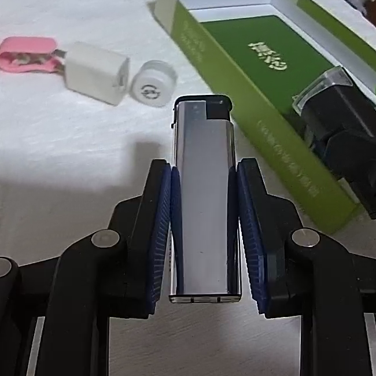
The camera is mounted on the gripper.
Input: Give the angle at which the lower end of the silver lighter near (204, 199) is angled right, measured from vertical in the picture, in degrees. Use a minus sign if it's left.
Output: 1
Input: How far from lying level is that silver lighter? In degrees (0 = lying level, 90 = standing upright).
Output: 8°
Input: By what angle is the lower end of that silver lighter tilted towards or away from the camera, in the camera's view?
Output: 24° towards
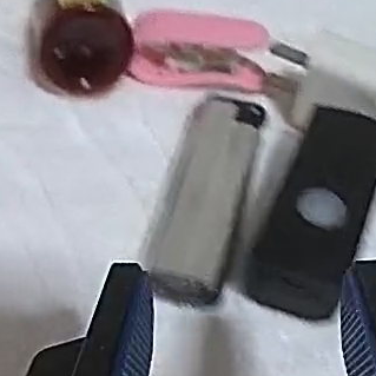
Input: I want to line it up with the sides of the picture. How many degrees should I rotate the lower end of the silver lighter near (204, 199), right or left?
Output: turn it 15° right
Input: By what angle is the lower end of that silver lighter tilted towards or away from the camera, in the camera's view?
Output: 44° towards
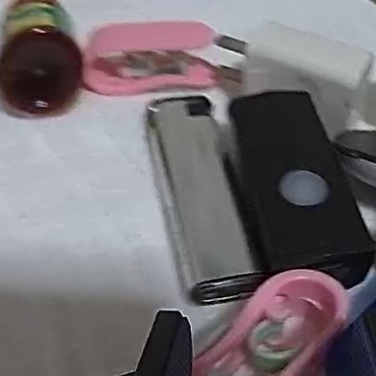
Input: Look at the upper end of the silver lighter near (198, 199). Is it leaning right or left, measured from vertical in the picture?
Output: left
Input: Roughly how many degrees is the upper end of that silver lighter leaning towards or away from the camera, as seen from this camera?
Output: 43° away
